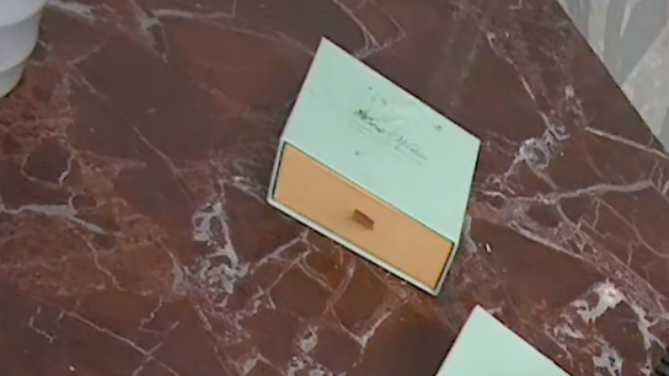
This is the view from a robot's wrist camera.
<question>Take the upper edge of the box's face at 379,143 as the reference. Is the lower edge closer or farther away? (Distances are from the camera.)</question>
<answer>closer</answer>
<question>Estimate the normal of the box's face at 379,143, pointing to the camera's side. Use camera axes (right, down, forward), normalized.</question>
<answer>(0.31, -0.74, -0.60)</answer>
